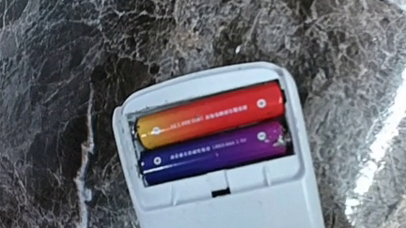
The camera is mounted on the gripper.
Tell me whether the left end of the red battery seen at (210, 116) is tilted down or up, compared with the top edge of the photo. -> Down.
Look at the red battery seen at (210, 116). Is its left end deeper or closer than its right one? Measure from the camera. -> Deeper.
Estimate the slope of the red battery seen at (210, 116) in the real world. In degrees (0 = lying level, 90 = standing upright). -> 2°.
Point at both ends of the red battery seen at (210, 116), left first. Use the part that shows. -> (137, 135) and (283, 98)
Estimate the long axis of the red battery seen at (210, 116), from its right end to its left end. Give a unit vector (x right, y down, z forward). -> (-0.95, 0.24, 0.19)
